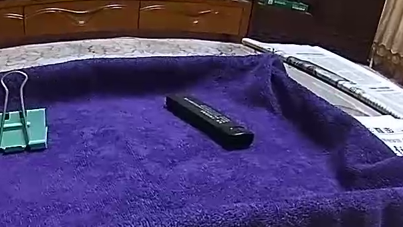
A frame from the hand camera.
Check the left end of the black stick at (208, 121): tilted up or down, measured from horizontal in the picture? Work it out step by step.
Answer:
Ends: left (165, 97); right (250, 146)
Result: up
